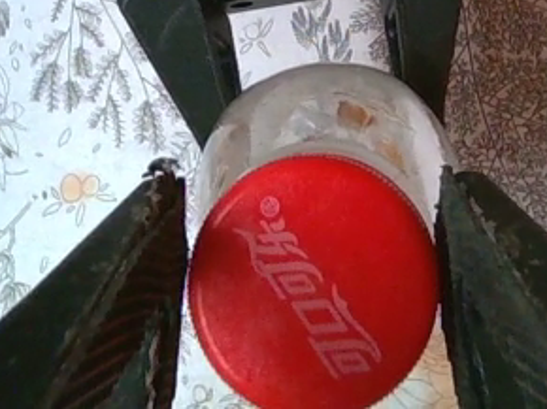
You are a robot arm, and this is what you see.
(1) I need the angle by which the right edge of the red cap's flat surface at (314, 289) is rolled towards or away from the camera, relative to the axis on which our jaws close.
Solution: Towards by 2 degrees
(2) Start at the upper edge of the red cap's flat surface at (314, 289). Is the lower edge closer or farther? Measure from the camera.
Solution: Farther
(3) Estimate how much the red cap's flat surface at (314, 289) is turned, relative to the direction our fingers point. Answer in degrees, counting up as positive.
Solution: 38
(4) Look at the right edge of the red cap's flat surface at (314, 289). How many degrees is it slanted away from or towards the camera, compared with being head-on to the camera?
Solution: Towards by 1 degree
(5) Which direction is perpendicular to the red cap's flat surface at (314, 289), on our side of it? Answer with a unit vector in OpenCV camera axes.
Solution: [-0.08, 0.11, -0.99]
